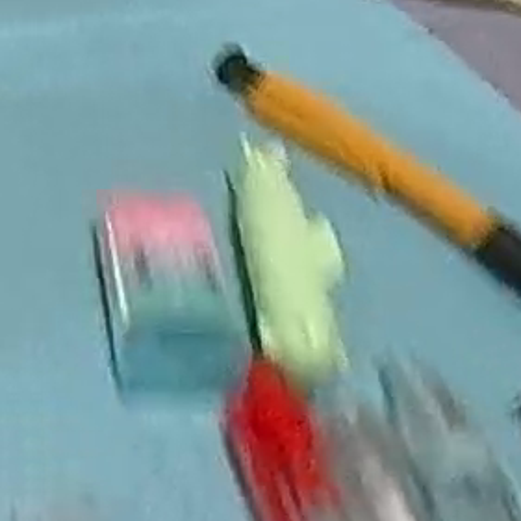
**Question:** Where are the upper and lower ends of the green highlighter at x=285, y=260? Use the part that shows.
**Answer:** x=250, y=134 and x=317, y=388

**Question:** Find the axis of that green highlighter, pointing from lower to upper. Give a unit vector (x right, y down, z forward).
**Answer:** [-0.14, -0.62, 0.77]

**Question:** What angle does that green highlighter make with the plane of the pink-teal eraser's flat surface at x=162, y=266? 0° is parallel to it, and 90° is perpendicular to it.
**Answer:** 2 deg.

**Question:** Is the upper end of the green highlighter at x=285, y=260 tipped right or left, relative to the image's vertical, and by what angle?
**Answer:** Left by 15 deg.

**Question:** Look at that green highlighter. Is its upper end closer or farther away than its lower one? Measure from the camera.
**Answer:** Farther away.

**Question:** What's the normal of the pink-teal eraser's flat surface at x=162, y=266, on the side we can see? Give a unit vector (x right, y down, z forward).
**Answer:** [0.21, -0.81, -0.55]

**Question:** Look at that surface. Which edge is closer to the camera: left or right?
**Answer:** Left.

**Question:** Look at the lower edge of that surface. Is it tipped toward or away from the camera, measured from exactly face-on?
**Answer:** Toward.

